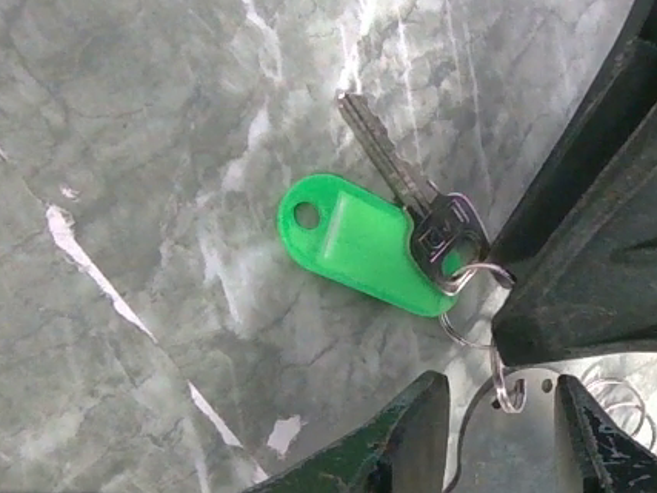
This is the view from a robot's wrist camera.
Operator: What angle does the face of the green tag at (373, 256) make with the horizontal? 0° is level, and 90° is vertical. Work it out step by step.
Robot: Normal (right, down, forward): x=0.44, y=-0.02, z=-0.90
Up: x=0.39, y=0.02, z=-0.92
Result: 4°
